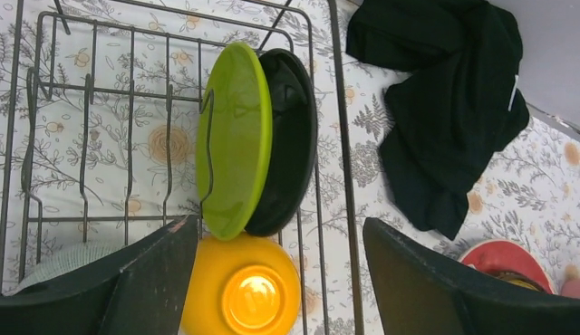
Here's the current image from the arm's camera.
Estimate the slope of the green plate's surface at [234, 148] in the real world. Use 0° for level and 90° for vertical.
79°.
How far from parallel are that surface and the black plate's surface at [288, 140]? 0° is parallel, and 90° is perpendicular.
6°.
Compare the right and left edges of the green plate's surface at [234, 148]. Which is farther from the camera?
The left edge.
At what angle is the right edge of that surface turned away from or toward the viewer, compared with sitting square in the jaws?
56° toward the viewer.
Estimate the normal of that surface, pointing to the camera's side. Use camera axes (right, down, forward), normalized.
(-0.82, -0.06, -0.56)
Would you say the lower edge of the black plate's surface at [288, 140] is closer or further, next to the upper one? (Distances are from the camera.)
Closer.
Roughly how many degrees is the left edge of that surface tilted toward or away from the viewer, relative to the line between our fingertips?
50° away from the viewer.
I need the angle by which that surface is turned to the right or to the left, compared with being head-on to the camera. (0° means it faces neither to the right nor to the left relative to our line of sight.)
50° to the left.
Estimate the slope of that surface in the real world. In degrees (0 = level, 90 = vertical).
73°.
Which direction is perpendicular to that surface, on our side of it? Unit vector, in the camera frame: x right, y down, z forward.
(-0.76, -0.07, -0.65)
